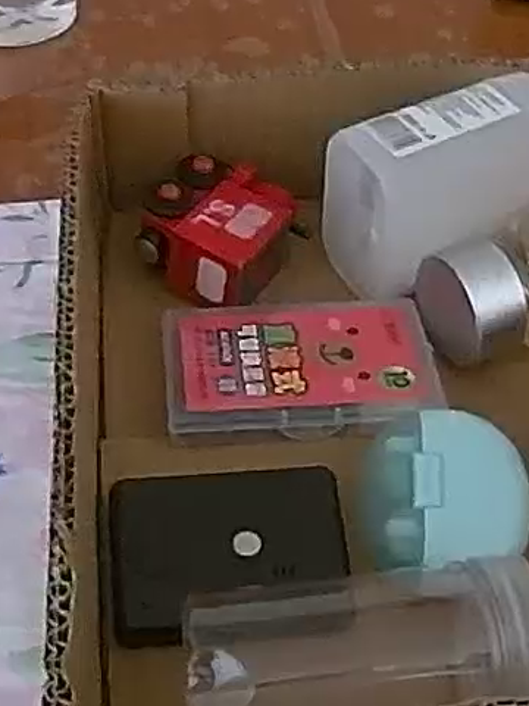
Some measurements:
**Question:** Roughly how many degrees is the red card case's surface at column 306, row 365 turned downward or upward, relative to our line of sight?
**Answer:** upward by 46 deg

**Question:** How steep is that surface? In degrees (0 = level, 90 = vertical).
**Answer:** 6 deg

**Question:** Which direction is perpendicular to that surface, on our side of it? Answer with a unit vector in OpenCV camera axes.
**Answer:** [0.03, -0.73, -0.68]

